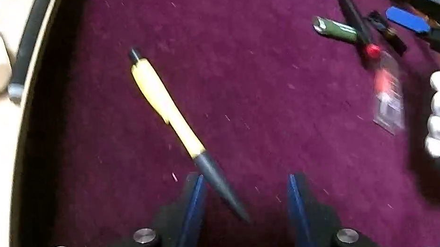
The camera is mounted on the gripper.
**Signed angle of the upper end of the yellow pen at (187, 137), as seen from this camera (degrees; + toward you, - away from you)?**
-10

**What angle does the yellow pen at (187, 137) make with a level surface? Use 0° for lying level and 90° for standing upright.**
1°

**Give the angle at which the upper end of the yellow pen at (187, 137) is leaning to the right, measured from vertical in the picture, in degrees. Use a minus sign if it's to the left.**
-35

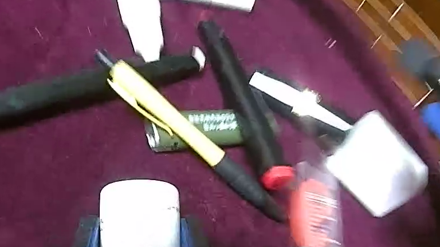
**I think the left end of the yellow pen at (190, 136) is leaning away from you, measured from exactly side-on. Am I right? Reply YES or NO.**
NO

